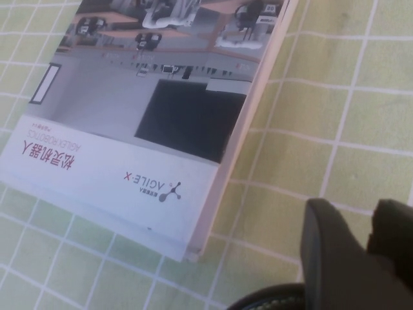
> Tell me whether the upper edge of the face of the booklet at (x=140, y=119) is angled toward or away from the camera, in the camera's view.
Away from the camera
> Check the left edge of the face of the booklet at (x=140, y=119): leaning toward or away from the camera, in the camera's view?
Away from the camera
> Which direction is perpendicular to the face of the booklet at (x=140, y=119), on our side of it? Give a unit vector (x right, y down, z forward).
x=-0.42, y=-0.38, z=-0.82
